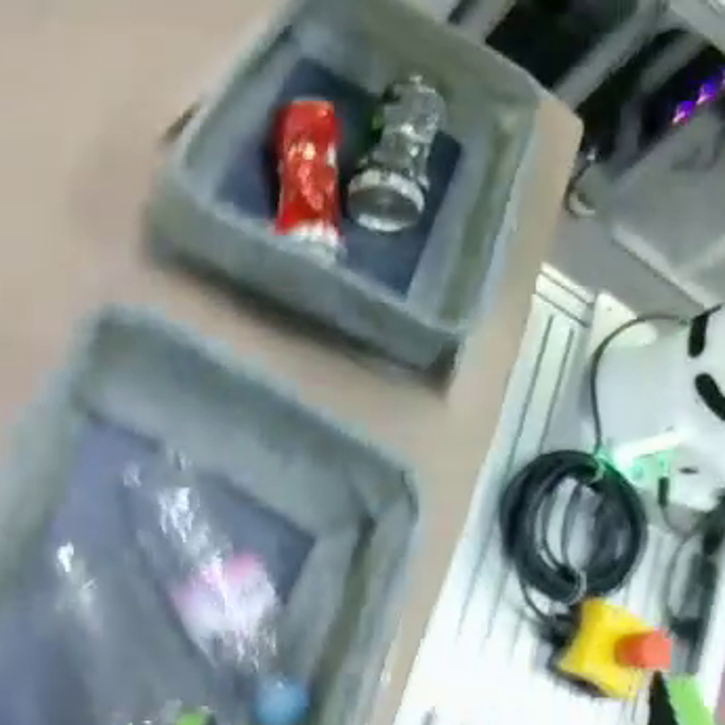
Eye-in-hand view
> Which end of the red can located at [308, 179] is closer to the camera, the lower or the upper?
lower
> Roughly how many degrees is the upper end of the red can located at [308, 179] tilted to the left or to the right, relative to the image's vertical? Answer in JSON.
{"direction": "left", "degrees": 1}
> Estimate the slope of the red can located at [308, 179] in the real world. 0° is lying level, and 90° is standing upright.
4 deg
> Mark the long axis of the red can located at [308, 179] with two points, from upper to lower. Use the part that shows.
[307, 99] and [311, 259]
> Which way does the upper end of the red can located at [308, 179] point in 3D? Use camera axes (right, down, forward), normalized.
(-0.06, -0.94, 0.33)
